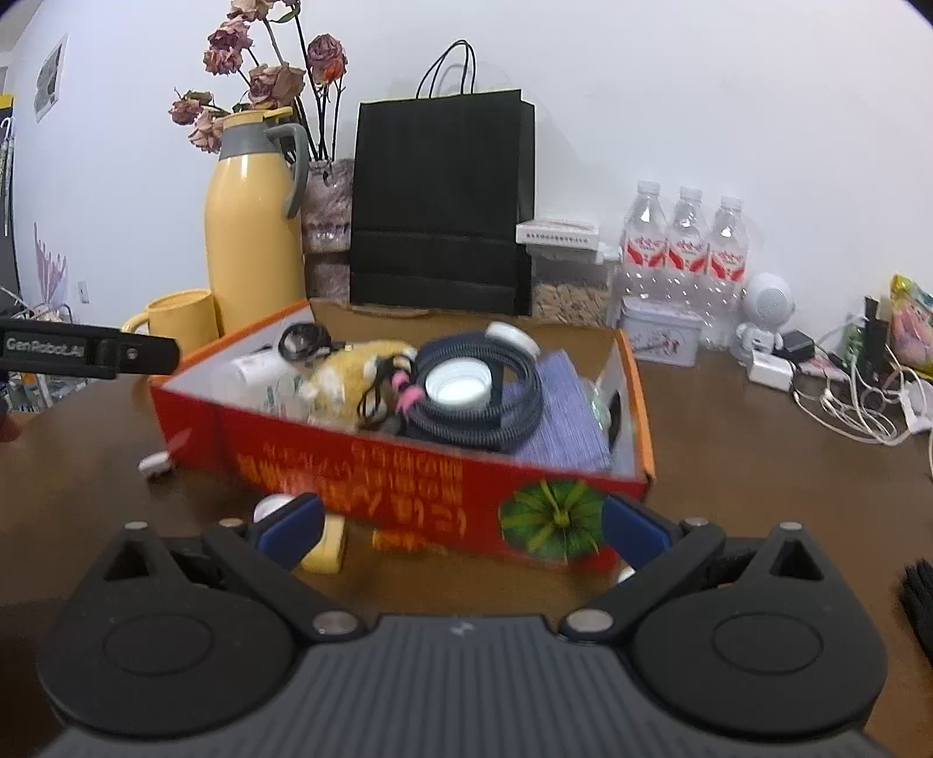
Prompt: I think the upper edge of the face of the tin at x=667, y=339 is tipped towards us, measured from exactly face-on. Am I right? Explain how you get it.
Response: Normal (right, down, forward): x=-0.20, y=0.35, z=-0.92
Result: Yes

